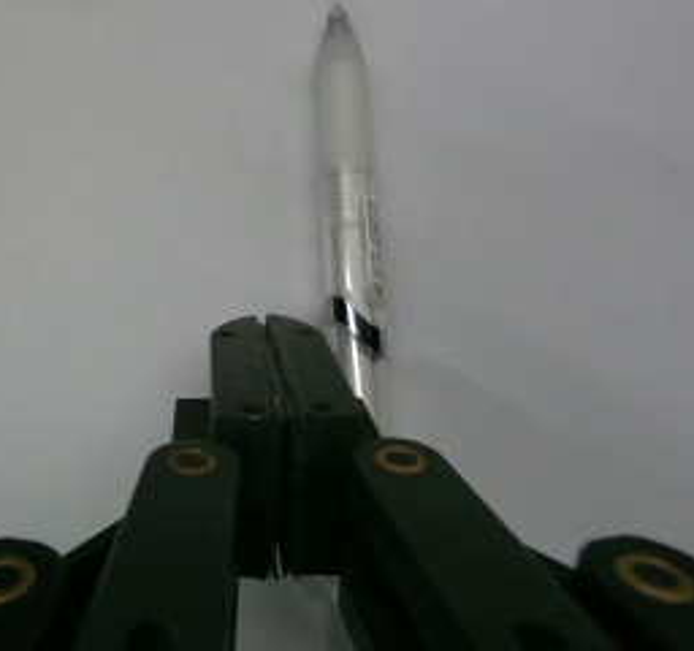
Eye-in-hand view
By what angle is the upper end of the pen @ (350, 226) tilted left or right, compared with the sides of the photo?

4° left

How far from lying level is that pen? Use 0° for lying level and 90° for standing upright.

3°

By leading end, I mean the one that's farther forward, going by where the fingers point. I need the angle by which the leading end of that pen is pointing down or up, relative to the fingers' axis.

53° up

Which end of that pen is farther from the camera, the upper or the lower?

the upper end

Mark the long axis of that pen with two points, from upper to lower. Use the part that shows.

(332, 5) and (365, 427)

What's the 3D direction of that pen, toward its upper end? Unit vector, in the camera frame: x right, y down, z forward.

[-0.06, -0.94, 0.34]

